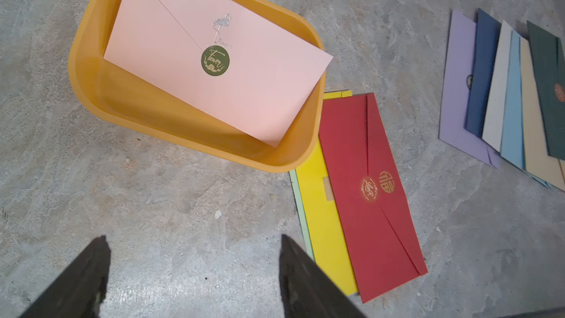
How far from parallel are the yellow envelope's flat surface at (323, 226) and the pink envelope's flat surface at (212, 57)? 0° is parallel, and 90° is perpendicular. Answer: 35 degrees
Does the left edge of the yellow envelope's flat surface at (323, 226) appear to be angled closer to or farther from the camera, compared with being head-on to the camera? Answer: Closer
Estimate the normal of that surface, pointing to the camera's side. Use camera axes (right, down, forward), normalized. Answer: [0.51, -0.02, -0.86]
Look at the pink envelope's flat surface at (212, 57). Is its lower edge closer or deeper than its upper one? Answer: Deeper
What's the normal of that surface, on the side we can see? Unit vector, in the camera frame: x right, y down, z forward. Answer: [0.21, 0.50, -0.84]
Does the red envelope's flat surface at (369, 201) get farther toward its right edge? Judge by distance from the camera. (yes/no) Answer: Yes
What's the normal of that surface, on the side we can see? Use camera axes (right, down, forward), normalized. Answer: [0.53, -0.04, -0.85]
